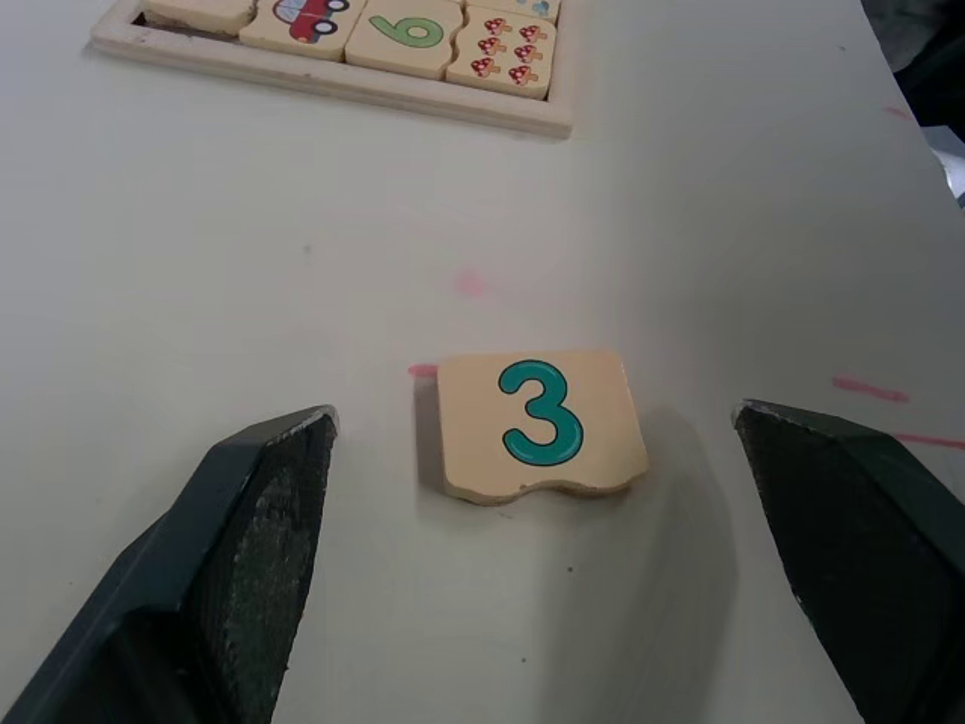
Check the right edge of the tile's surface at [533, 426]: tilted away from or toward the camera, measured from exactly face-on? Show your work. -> Normal (right, down, forward): [0.11, -0.55, -0.83]
Result: Away
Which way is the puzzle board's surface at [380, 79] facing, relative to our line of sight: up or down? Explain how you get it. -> Normal (right, down, forward): [0.13, -0.47, -0.87]
Result: Up
